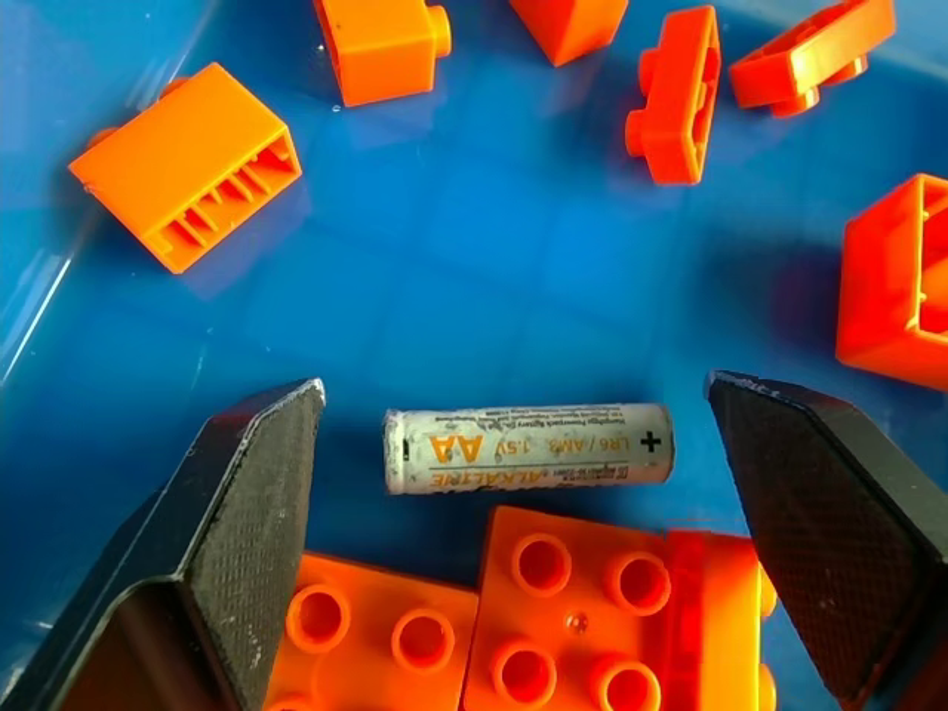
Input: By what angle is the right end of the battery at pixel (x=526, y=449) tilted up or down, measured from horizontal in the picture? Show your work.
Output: Ends: right (x=673, y=439); left (x=384, y=458)
Result: Up by 4°
